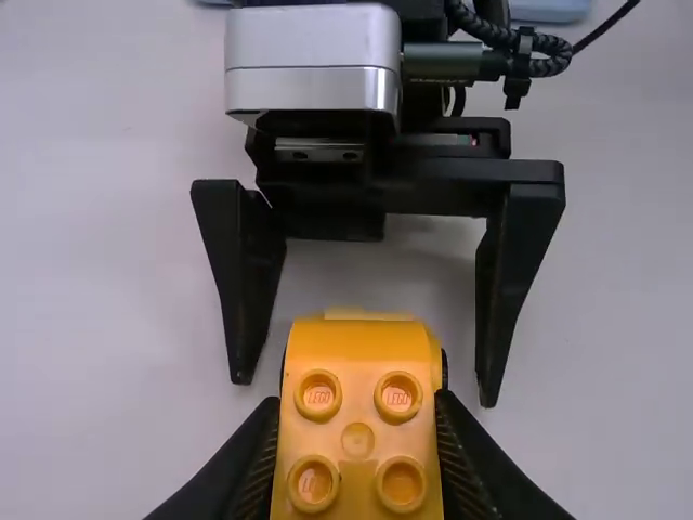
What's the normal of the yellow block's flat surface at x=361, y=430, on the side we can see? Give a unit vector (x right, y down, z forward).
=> (-0.01, -0.48, -0.87)
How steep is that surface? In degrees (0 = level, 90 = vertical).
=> 8°
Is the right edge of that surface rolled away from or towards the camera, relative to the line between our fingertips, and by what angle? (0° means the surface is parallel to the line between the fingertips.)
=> Away by 1°
